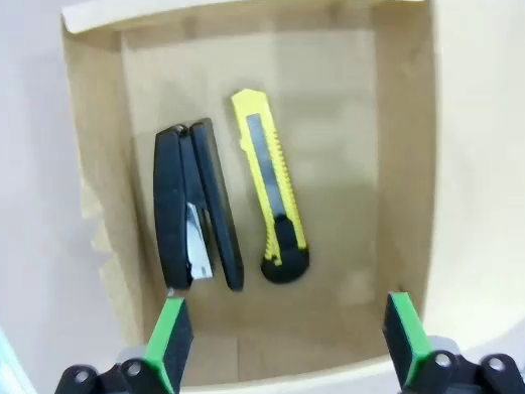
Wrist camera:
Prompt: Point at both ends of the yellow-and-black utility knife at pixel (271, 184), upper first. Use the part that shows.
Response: (247, 88) and (296, 281)

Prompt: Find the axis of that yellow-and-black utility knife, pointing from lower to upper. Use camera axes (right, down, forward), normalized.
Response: (-0.24, -0.93, -0.29)

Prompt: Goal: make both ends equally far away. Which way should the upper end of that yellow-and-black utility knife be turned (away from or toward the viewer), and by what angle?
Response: Turn it away from the viewer by 17°

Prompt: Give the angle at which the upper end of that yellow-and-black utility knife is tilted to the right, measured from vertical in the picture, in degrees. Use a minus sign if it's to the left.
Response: -14

